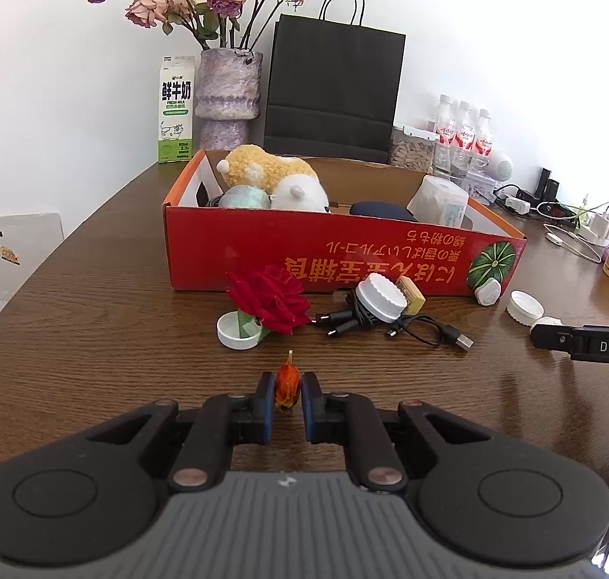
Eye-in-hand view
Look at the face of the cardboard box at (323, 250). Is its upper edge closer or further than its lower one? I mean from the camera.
closer
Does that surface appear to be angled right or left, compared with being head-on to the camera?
right
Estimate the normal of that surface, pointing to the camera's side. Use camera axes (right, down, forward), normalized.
x=0.15, y=0.61, z=-0.78
